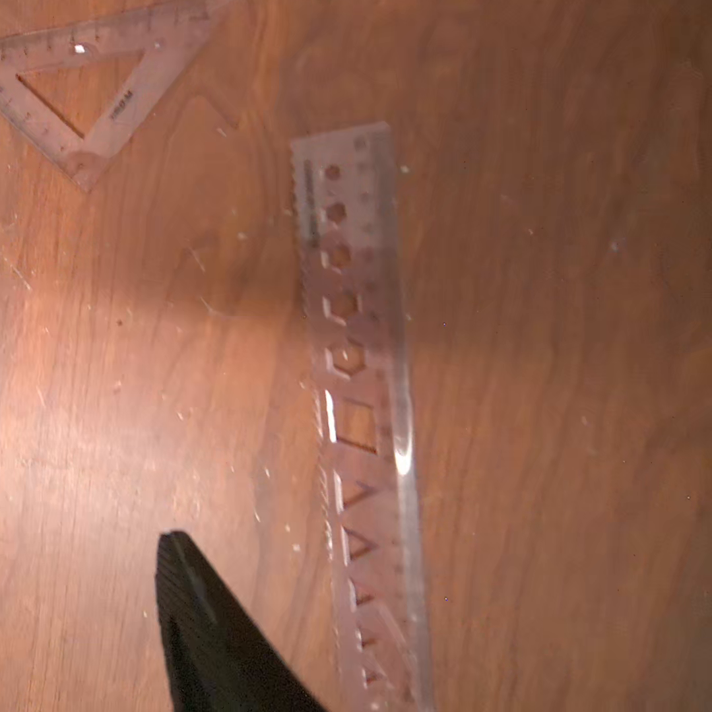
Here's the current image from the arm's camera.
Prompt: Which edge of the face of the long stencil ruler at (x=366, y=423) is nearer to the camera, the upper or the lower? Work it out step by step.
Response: Normal (right, down, forward): x=0.31, y=0.20, z=-0.93
Result: upper

